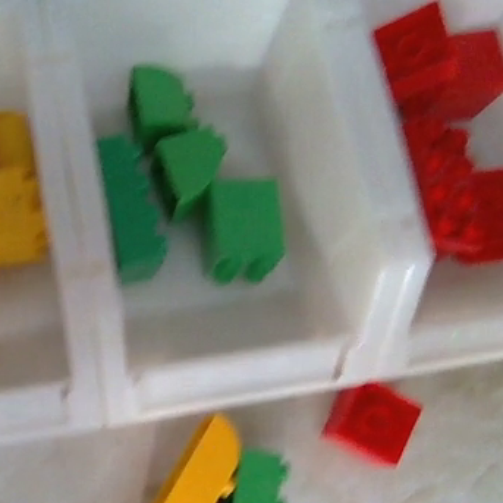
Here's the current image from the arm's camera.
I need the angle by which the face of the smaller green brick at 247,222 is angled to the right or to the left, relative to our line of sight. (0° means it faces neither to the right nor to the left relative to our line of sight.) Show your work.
Normal (right, down, forward): (0.29, -0.33, -0.90)
Result: 18° right
